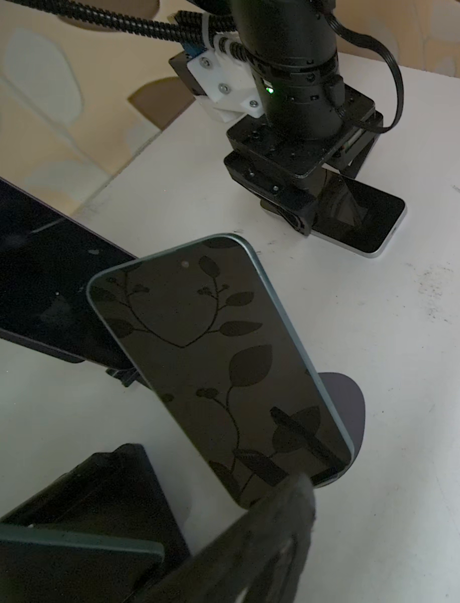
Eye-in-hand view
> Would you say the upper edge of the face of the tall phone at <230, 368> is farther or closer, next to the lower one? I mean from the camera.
closer
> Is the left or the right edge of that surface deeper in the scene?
left
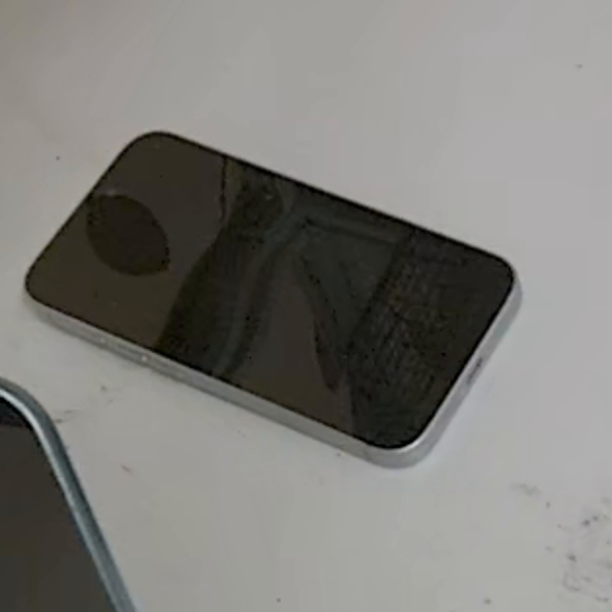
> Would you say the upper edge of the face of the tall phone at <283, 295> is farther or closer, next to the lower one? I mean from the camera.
farther
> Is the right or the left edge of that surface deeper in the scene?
left
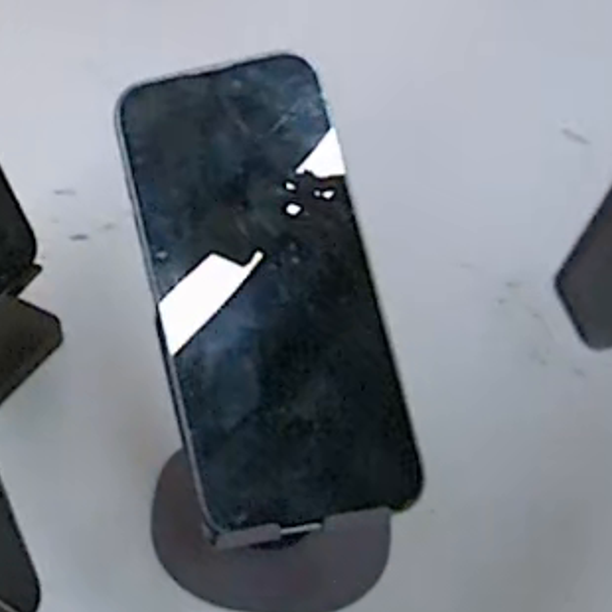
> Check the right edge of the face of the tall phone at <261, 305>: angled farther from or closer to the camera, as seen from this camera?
farther
